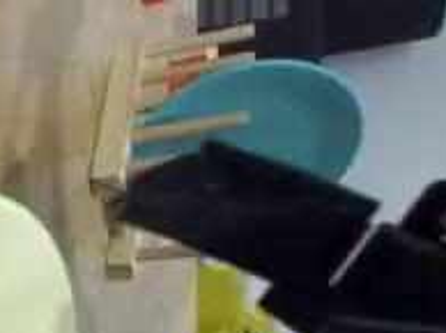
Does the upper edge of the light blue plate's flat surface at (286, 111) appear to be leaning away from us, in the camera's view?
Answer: no
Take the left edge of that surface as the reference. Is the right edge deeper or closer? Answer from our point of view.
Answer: deeper
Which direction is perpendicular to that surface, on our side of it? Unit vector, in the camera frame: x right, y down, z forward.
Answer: (0.13, 0.65, -0.75)
